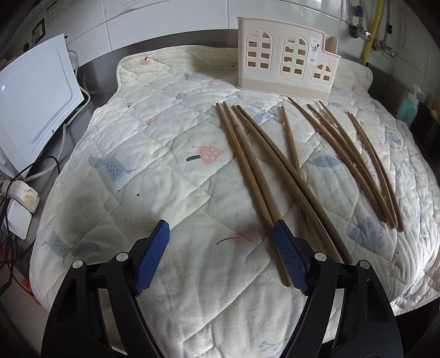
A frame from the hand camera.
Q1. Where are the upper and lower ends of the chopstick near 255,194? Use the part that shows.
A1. 217,102 and 287,287

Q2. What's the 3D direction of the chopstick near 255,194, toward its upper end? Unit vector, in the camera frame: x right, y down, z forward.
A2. [-0.22, -0.80, 0.56]

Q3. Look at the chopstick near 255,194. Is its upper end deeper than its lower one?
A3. yes

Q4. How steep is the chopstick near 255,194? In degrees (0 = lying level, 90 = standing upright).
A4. 2 deg

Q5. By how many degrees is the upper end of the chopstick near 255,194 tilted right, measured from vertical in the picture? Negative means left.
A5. -21

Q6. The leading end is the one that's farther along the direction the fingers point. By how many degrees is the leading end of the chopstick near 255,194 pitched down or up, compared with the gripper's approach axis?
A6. up by 39 deg

